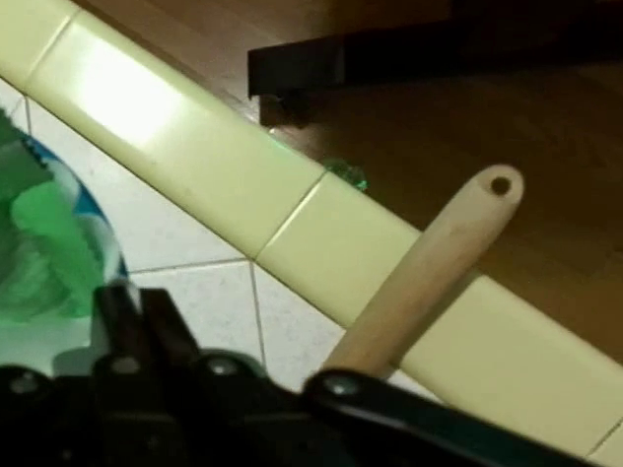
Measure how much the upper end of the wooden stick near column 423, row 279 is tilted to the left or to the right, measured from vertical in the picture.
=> to the right by 39°
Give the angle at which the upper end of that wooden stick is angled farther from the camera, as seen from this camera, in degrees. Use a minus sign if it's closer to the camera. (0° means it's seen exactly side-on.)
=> 2
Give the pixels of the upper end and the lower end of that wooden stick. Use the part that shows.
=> column 513, row 168 and column 342, row 379
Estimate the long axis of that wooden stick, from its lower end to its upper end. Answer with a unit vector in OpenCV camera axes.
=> [0.56, -0.83, 0.01]
